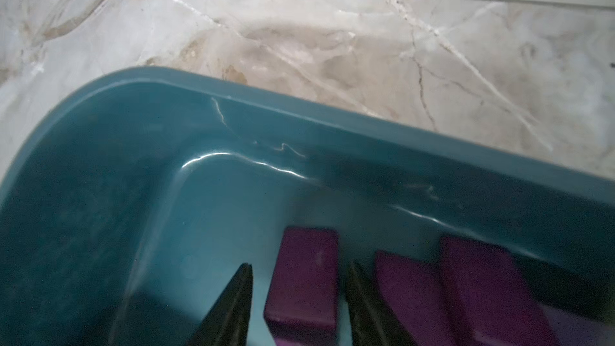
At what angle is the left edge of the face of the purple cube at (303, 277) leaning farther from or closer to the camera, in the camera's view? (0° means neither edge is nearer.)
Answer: Farther by 3 degrees
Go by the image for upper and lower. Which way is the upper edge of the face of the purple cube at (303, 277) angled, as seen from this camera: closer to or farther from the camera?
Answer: Farther
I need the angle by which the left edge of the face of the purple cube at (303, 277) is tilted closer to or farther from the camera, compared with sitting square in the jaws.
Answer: Farther by 3 degrees
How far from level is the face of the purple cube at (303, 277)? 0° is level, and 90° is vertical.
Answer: 39 degrees
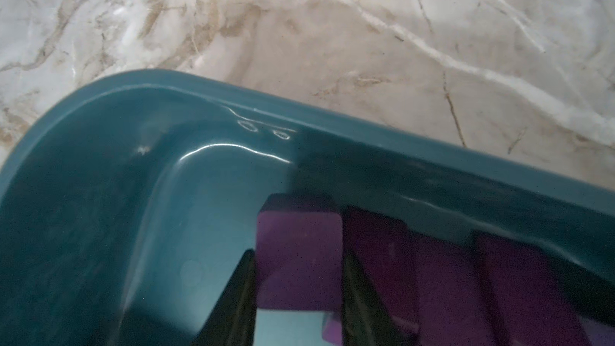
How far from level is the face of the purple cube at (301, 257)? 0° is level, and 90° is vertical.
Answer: 7 degrees
